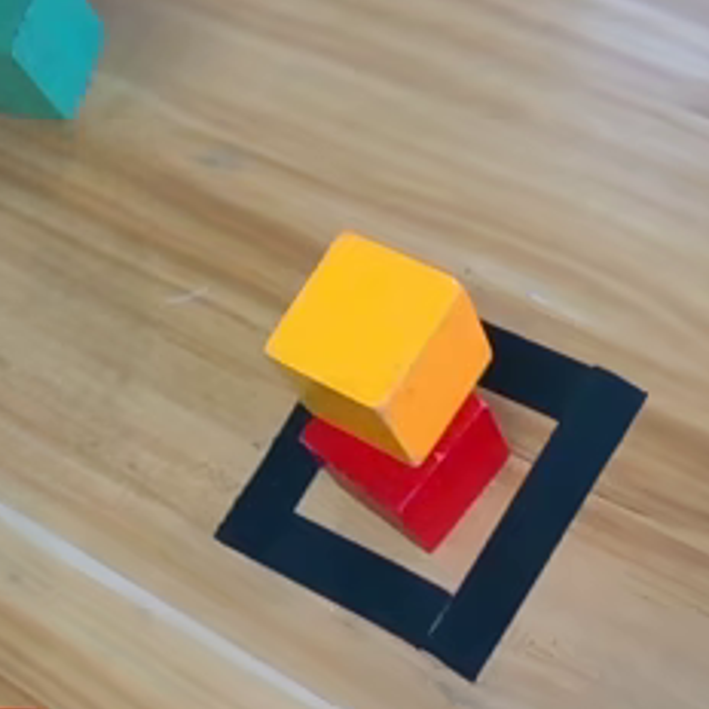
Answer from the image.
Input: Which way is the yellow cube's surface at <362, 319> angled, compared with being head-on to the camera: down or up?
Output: up
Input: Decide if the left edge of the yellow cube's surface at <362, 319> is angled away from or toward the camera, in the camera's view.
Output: away
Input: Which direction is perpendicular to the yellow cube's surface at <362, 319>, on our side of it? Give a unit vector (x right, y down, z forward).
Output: (-0.30, -0.42, -0.86)
